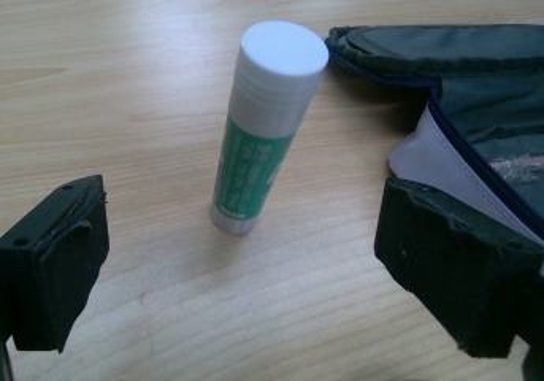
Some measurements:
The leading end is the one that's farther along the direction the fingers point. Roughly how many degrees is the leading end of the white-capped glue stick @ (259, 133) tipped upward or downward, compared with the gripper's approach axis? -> 52° downward
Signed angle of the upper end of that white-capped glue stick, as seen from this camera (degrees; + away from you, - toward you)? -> -49
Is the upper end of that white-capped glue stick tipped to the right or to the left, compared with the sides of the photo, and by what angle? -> 17° to the right
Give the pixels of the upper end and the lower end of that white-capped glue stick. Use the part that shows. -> (292, 23) and (228, 231)
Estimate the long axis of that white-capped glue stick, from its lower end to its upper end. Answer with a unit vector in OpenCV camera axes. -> [0.24, -0.57, -0.79]
